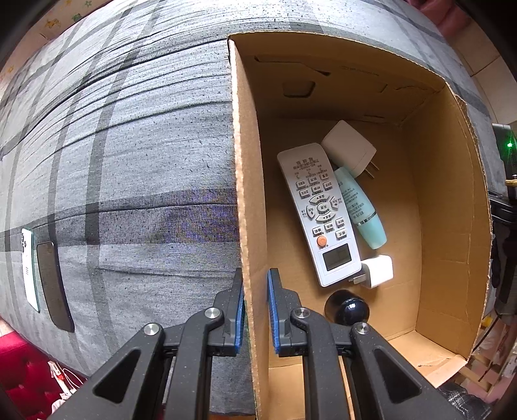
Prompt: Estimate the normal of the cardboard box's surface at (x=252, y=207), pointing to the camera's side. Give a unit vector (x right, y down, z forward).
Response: [0.97, -0.10, -0.24]

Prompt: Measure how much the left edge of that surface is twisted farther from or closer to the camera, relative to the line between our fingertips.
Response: closer by 73°

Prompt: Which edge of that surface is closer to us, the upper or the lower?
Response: lower

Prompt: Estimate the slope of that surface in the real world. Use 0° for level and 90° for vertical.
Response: 75°

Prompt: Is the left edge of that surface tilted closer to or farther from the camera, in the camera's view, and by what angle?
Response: closer by 74°

